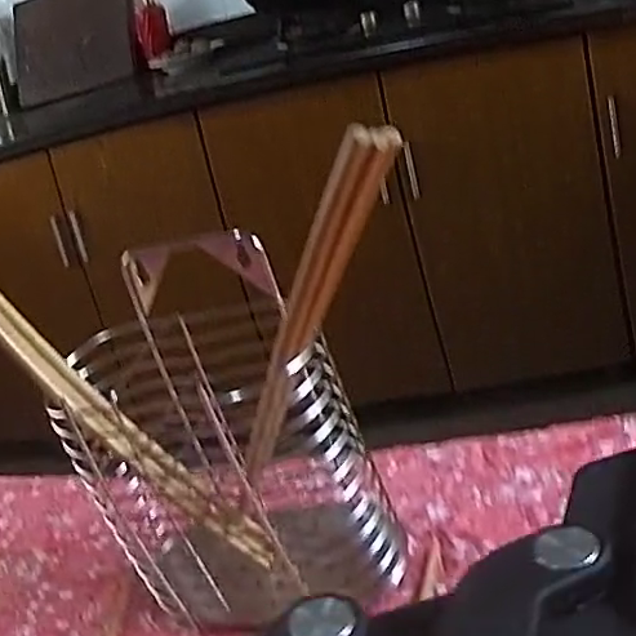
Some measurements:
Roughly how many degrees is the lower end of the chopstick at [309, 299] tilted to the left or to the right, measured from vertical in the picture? 21° left
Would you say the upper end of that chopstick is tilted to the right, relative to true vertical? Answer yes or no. Yes
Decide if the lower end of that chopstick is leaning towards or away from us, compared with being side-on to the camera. Away
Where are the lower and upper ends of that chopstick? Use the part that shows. [248, 477] and [384, 124]
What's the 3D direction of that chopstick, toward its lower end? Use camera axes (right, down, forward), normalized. (-0.29, 0.68, 0.68)
